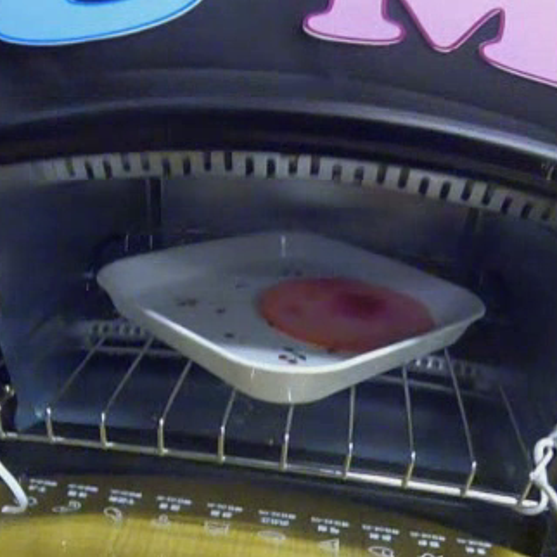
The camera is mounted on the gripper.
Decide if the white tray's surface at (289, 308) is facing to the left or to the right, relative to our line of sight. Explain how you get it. Normal (right, down, forward): (0.08, -0.92, -0.39)
Result: To the right.
